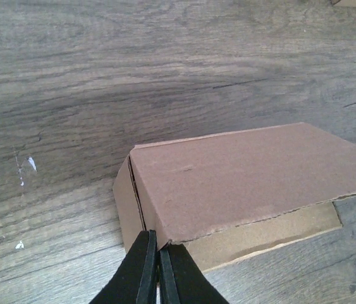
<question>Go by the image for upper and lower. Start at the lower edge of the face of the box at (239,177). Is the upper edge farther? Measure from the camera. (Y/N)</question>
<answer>Y</answer>
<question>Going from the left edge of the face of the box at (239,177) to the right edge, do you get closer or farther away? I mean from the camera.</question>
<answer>farther away</answer>
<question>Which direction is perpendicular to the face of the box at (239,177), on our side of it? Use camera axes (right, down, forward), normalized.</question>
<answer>(0.08, -0.86, -0.51)</answer>
